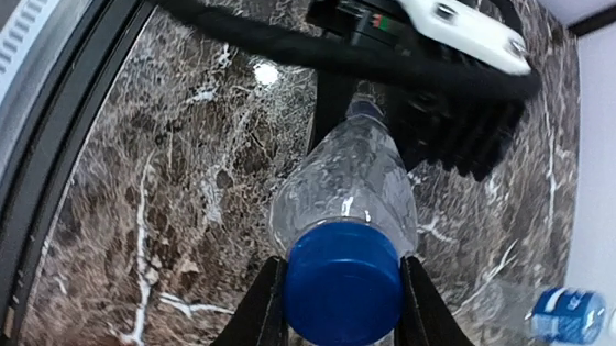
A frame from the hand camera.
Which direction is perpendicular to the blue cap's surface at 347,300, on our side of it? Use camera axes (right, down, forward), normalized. (-0.09, 0.21, -0.97)
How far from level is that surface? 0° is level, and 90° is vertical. 32°
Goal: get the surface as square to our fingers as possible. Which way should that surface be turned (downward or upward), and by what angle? Turn it down by 27°
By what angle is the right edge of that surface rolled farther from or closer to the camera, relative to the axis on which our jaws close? 0°
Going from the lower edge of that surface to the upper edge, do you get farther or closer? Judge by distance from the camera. Closer
